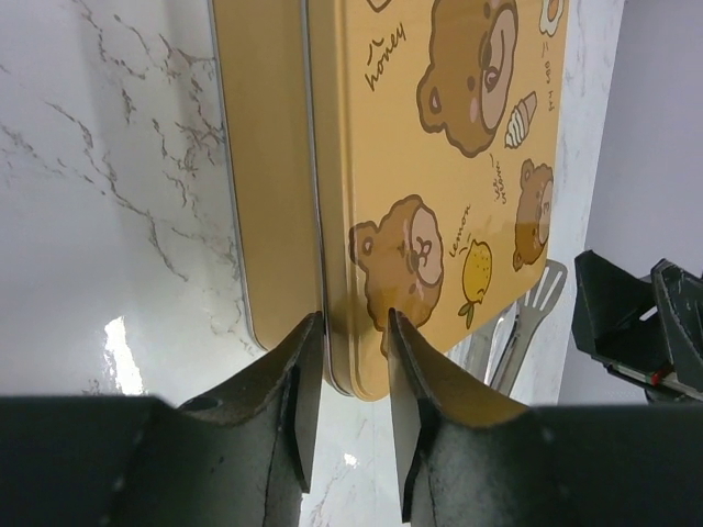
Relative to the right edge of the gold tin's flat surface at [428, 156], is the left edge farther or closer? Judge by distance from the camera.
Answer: Closer
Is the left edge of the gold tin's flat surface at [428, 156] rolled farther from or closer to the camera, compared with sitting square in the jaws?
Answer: Closer to the camera
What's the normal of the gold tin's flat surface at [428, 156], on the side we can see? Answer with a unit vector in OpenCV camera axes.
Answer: (0.73, 0.20, -0.65)
